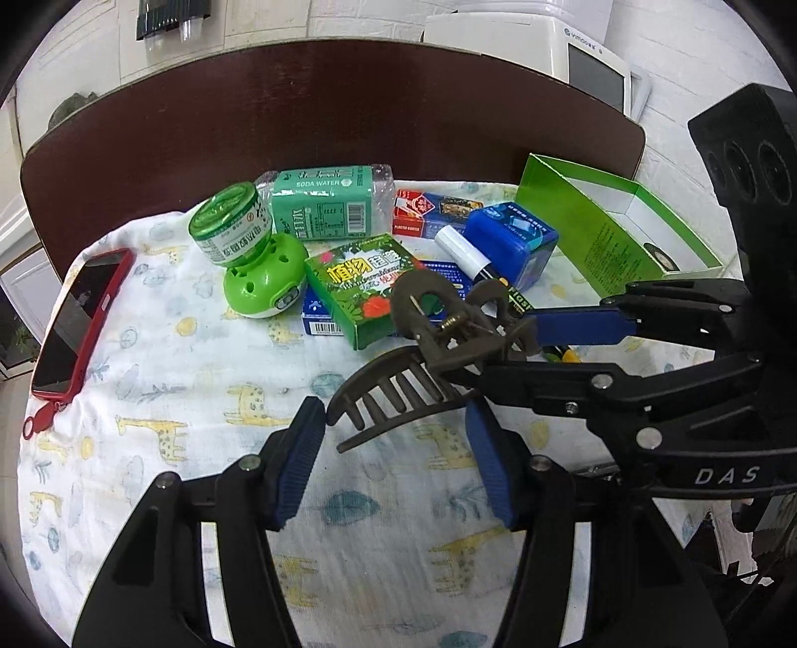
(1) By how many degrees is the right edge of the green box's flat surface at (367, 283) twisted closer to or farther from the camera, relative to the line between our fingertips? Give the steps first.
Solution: Normal (right, down, forward): [0.11, -0.64, -0.76]
Line between the fingertips: [1.00, 0.01, 0.01]
Result: farther by 6 degrees
